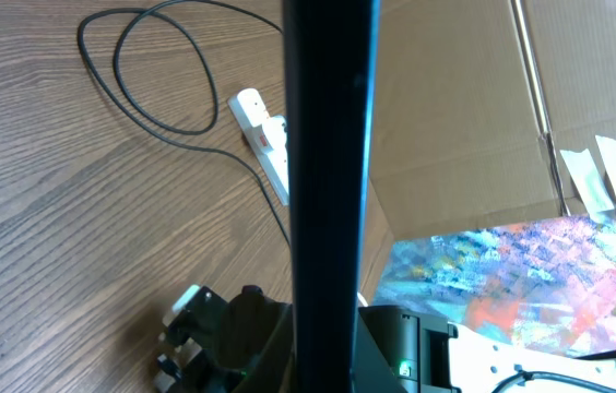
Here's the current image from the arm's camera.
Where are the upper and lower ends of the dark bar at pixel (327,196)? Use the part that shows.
(329,0) and (325,392)
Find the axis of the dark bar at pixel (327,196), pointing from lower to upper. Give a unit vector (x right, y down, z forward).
[-0.01, -0.92, -0.40]
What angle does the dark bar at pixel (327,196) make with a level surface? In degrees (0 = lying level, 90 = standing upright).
24 degrees
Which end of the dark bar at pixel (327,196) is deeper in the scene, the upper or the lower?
lower
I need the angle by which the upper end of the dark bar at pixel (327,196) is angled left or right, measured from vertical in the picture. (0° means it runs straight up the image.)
1 degree right
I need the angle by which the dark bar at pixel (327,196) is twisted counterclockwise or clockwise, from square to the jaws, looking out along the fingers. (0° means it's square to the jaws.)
0 degrees
